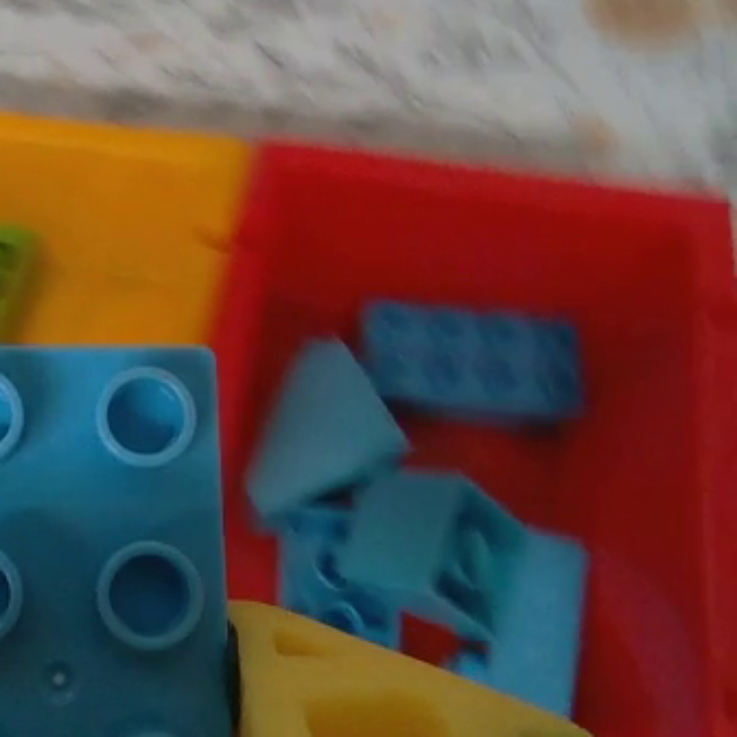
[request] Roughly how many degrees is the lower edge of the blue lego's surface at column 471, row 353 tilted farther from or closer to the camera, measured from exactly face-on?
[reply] closer to the camera by 19 degrees
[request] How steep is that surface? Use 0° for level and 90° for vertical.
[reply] 5 degrees
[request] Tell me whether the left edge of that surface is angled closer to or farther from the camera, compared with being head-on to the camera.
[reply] closer to the camera
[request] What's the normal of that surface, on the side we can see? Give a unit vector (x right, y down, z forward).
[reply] x=0.14, y=-0.30, z=-0.94
